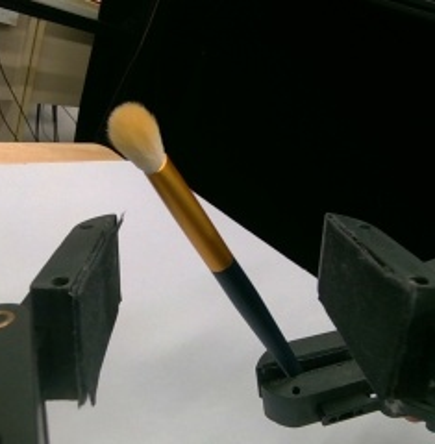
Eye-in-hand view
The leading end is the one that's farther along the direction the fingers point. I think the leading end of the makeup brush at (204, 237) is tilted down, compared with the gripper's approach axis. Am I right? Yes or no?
yes

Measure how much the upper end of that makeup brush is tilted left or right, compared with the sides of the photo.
left by 34°

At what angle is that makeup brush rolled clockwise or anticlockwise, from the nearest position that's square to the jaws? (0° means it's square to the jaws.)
anticlockwise by 30°

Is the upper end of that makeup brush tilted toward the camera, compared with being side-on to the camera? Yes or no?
yes

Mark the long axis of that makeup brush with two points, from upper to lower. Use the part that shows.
(116, 108) and (297, 374)

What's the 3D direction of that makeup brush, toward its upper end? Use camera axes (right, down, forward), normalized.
(-0.42, -0.66, -0.62)

